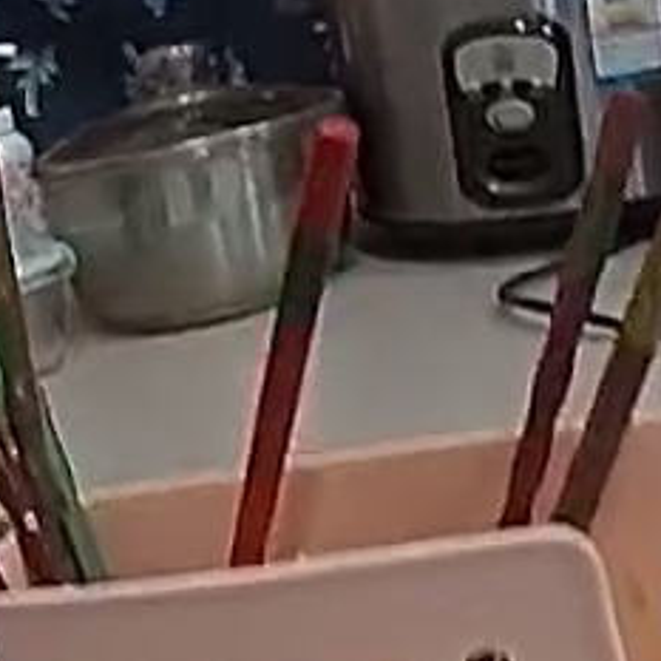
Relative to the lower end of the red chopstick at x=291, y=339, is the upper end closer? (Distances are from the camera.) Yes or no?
Yes
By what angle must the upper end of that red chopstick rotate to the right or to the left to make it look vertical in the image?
Turn it 12° left
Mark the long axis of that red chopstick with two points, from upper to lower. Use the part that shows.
x=344, y=110 and x=245, y=569
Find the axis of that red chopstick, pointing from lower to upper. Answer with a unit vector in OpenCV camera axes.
x=0.19, y=-0.88, z=-0.44
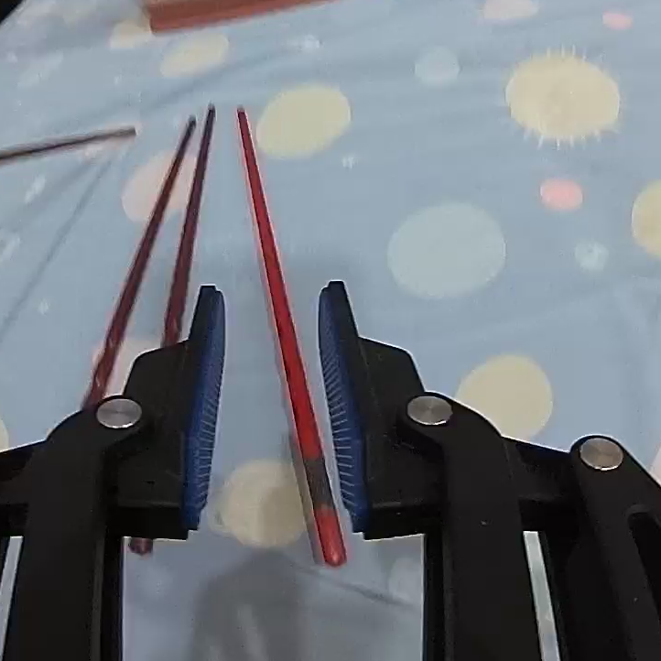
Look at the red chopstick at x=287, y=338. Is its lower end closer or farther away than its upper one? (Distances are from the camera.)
Closer
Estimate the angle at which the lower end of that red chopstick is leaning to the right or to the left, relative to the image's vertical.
12° right
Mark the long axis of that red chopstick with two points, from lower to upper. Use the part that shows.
x=335, y=566 and x=239, y=107
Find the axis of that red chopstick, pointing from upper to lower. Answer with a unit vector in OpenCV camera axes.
x=0.22, y=0.84, z=-0.49
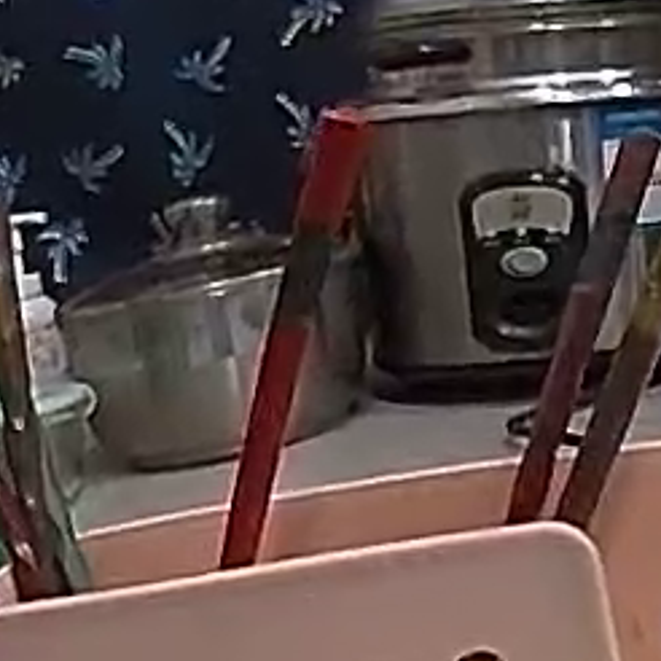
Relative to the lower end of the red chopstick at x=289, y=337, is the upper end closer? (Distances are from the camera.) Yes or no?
Yes
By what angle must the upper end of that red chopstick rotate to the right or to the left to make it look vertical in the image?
Turn it 14° left
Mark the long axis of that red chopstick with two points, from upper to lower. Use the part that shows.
x=352, y=108 and x=235, y=570
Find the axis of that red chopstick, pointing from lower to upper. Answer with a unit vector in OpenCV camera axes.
x=0.21, y=-0.92, z=-0.33
